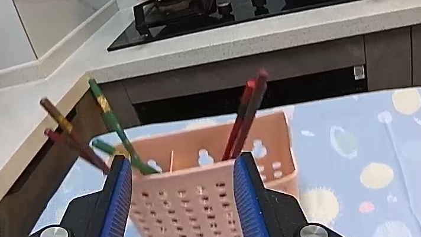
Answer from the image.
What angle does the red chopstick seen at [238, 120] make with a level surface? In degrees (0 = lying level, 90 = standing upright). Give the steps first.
Ends: lower [224, 161]; upper [252, 79]
Axis, upper to lower (right, down, forward): x=-0.20, y=0.74, z=0.64
Up: x=-0.24, y=-0.81, z=-0.53
Result: 63 degrees
